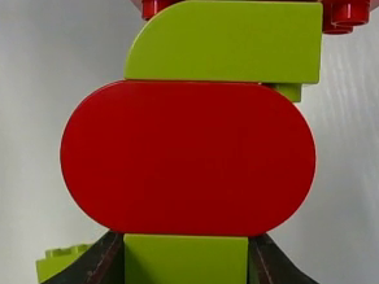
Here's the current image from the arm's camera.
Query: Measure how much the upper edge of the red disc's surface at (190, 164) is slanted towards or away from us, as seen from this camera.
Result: 8° towards
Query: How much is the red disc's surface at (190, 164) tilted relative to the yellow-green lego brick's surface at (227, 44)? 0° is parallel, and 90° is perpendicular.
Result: 1°
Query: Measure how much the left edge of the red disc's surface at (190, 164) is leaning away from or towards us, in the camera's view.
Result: 4° away
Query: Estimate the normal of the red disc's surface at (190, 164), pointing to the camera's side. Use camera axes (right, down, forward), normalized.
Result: (-0.06, 0.09, -0.99)
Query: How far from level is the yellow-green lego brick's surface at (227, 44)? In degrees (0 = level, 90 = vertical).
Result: 20°
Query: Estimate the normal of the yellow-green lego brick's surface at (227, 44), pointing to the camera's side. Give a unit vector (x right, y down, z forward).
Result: (-0.05, 0.10, -0.99)
